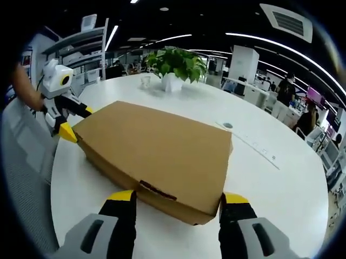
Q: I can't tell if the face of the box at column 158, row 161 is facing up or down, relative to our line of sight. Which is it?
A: up
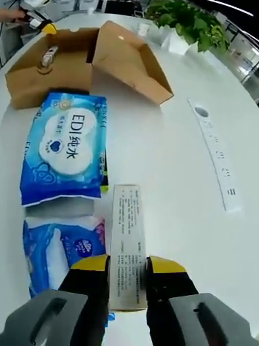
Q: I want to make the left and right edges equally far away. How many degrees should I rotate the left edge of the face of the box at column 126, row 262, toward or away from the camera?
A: turn it away from the camera by 2 degrees
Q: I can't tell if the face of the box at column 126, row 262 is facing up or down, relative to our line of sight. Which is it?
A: up
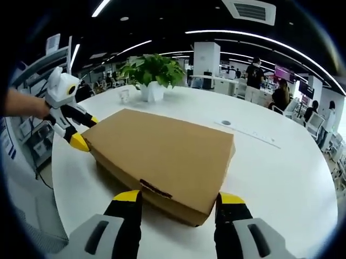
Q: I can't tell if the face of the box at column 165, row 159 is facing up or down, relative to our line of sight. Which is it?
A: up
